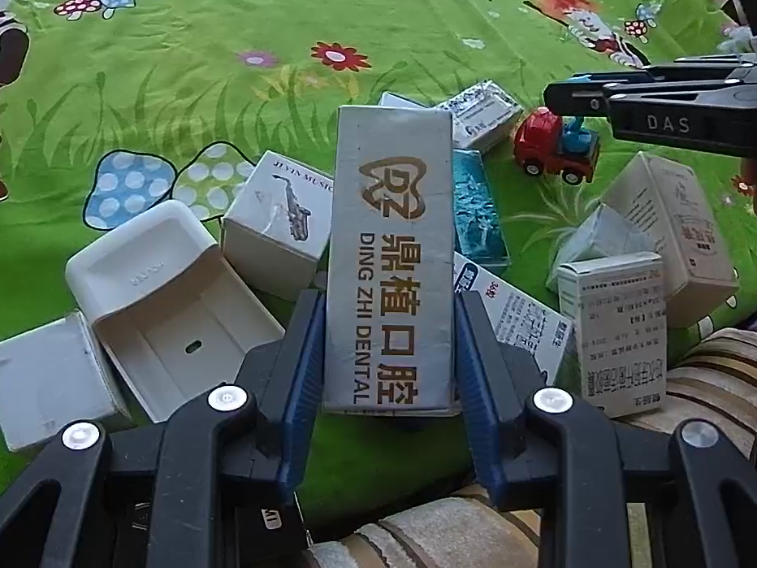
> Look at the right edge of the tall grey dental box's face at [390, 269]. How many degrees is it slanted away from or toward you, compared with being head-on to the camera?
Away by 1°.
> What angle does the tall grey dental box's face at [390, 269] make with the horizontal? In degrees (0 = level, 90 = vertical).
26°.
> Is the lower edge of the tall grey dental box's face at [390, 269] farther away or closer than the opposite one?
Closer.
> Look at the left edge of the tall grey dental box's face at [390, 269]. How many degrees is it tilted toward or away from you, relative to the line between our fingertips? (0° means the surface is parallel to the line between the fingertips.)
0°.
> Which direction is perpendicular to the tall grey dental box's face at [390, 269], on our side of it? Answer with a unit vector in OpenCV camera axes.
x=0.00, y=-0.14, z=-0.99
